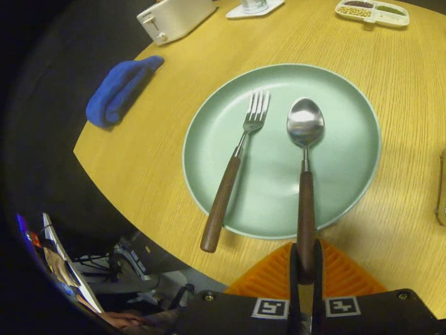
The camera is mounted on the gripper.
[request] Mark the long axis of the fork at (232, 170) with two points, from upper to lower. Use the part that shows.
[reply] (268, 91) and (206, 251)
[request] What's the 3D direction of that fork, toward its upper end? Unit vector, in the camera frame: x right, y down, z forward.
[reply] (0.32, -0.85, 0.41)
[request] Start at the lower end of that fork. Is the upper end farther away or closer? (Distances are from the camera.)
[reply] farther away
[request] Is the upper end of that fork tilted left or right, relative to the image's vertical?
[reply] right
